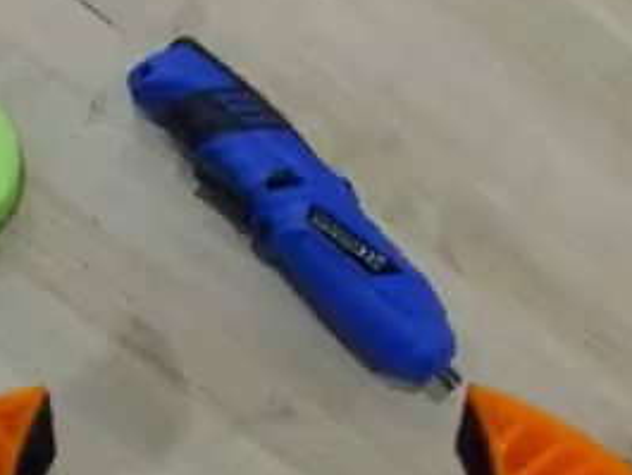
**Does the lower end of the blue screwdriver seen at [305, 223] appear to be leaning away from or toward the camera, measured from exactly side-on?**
Toward the camera

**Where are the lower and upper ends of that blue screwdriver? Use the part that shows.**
[452, 389] and [152, 49]

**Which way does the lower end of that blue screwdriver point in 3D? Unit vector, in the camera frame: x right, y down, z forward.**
(0.66, 0.74, -0.14)

